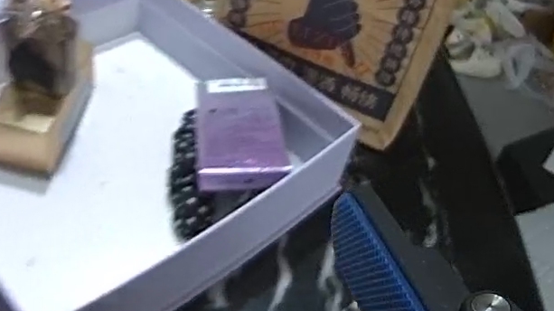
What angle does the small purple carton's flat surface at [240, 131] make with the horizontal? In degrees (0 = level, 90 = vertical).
8°.
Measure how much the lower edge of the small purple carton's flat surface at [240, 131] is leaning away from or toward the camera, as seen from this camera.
50° toward the camera.
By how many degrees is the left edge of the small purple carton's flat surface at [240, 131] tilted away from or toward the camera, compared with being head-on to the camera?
2° toward the camera.
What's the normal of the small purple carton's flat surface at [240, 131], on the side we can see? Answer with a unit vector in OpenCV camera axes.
(0.06, -0.74, -0.67)
